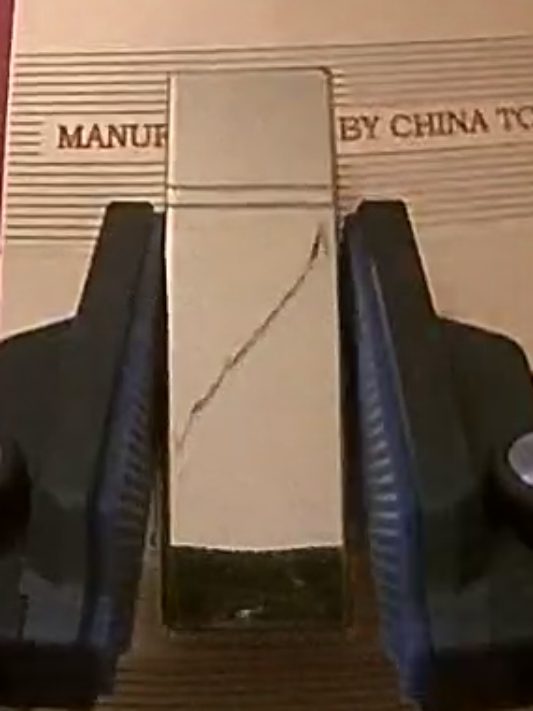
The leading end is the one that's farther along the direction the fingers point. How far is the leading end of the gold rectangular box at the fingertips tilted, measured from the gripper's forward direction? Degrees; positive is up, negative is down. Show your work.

Ends: upper [259, 70]; lower [252, 627]
Axis, lower to upper (right, down, forward): x=0.01, y=-0.97, z=0.25
Fingers: x=-0.01, y=-0.59, z=0.81
Result: 39

